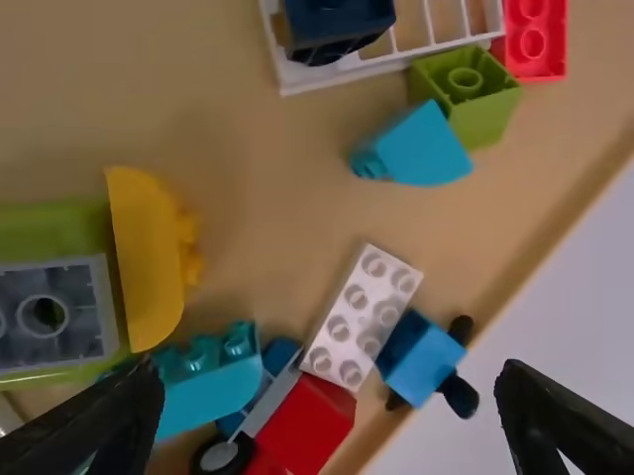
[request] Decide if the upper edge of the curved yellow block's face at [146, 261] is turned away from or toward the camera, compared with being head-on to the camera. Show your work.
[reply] Normal (right, down, forward): [0.30, 0.14, -0.94]
Result: Toward
